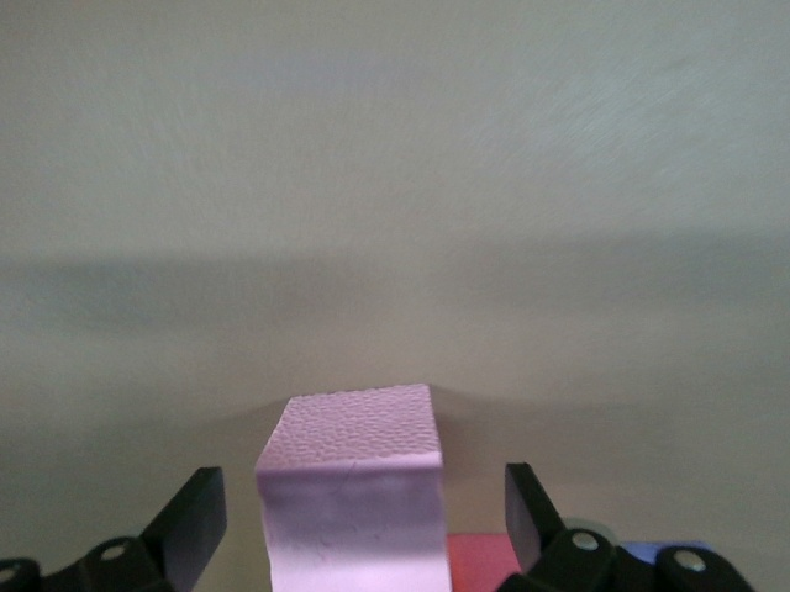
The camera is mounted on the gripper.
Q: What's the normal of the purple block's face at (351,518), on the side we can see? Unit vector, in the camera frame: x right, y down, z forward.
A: (-0.01, 0.18, -0.98)
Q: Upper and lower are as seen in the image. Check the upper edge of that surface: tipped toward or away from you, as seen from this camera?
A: toward me
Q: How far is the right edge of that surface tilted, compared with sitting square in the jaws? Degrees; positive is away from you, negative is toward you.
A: -1
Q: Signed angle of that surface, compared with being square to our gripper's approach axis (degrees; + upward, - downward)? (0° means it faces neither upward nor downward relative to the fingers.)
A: -4
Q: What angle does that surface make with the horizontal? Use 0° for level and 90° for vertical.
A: 1°
